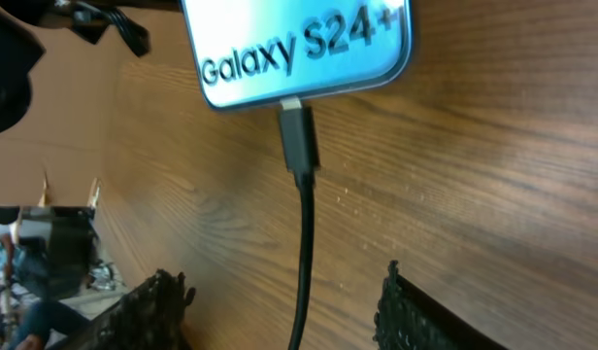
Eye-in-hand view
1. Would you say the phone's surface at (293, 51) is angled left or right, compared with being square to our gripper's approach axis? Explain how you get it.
Normal (right, down, forward): (-0.56, 0.29, -0.78)
Fingers: (-0.03, -0.42, 0.91)
Result: Left
